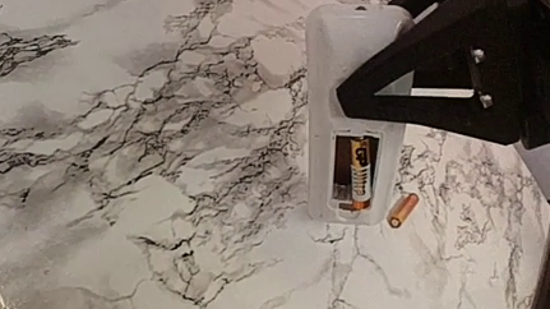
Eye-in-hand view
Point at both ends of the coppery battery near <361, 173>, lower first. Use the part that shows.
<361, 209> and <359, 137>
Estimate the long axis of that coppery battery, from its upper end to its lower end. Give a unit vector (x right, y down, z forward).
(0.16, 0.77, 0.61)
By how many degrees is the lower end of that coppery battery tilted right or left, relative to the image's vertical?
Right by 2 degrees.
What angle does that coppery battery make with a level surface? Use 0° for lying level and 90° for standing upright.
47 degrees.
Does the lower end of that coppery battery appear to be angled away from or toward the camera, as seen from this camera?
Away.
